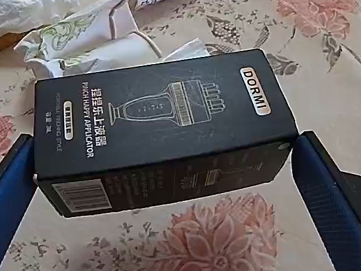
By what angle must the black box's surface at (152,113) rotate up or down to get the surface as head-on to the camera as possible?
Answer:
turn it down by 33°
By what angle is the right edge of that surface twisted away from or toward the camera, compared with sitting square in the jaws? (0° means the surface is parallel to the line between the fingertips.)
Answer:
toward the camera by 1°
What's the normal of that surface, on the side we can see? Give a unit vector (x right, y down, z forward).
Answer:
[0.02, -0.49, -0.87]
